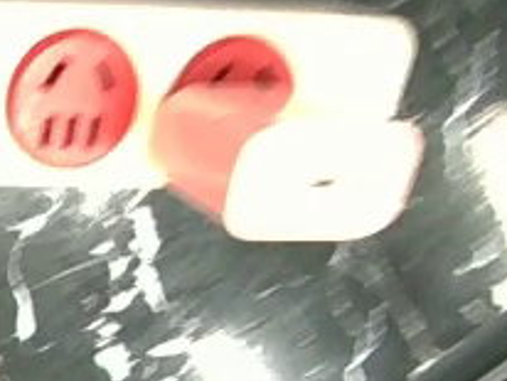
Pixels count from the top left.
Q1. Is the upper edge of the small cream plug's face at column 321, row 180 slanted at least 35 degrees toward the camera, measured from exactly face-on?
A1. no

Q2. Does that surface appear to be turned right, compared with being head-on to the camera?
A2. yes

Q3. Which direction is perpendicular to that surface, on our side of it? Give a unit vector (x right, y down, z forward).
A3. x=0.50, y=0.32, z=-0.80

